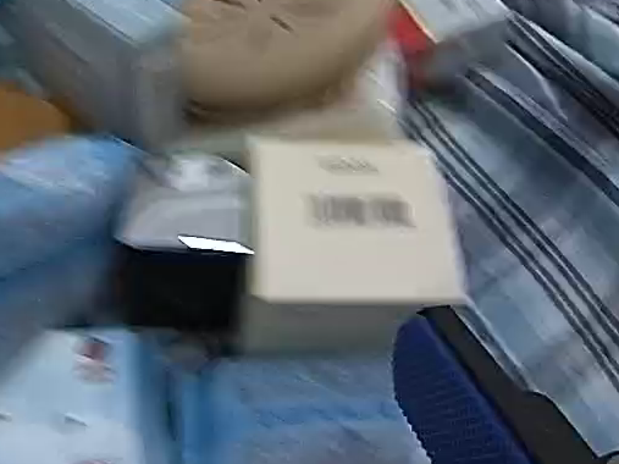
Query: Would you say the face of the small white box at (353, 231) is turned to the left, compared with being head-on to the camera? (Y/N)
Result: N
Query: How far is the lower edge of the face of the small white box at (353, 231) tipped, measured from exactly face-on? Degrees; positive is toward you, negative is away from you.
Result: 35
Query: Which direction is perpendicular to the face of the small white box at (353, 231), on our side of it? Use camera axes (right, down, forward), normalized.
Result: (0.17, -0.57, -0.81)
